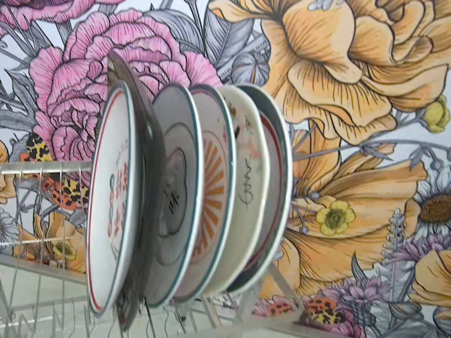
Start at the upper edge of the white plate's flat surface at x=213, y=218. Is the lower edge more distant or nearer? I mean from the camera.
nearer
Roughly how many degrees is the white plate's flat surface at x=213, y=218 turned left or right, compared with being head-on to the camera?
left by 58 deg
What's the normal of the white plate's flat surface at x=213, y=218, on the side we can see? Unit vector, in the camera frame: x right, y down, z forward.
(-0.82, -0.20, -0.53)
